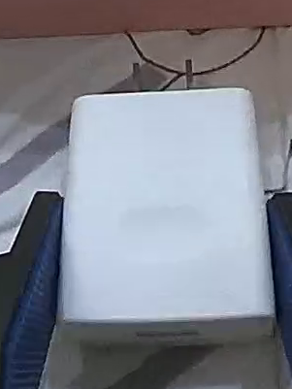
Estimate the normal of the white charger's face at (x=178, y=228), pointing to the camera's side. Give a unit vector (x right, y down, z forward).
[-0.17, -0.46, -0.87]
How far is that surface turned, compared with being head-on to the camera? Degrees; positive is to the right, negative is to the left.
-8
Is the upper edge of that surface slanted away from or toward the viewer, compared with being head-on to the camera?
Away.
